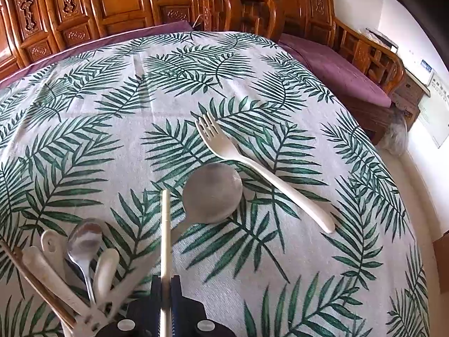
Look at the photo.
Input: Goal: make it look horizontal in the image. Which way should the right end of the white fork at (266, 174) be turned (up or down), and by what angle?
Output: Turn it up by 35 degrees
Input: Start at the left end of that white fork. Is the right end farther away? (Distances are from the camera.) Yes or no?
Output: No
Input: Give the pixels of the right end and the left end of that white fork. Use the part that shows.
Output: (334, 229) and (191, 128)
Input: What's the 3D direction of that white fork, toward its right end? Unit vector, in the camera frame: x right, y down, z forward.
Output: x=0.79, y=0.52, z=-0.33
